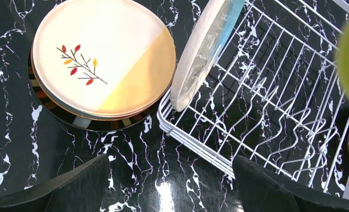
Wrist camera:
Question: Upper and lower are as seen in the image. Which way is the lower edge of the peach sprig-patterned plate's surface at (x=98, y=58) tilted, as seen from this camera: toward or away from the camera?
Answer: Toward the camera.

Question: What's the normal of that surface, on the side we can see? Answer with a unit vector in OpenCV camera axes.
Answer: x=0.23, y=-0.32, z=-0.92

